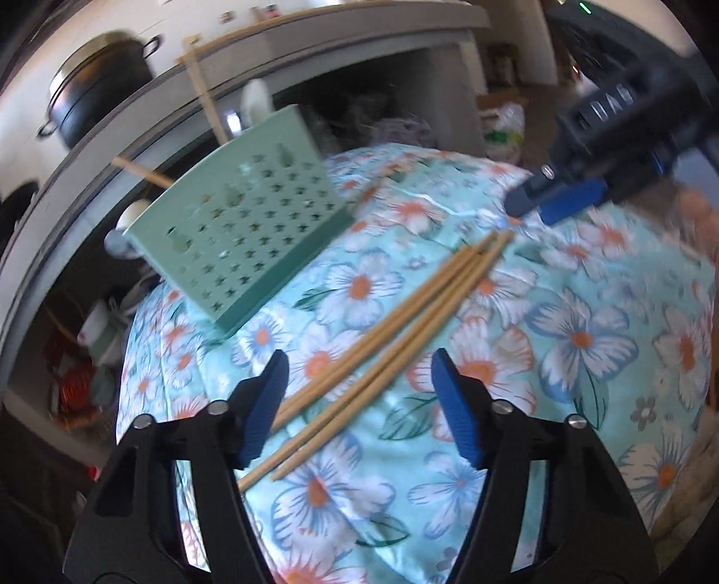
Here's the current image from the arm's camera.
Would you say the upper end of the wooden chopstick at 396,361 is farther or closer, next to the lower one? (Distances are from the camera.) Farther
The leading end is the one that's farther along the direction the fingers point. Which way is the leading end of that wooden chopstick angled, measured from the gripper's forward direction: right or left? Right
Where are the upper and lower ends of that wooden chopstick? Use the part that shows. 509,230 and 269,475
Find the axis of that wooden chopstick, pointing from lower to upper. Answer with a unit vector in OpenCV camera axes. (0.71, -0.65, 0.26)
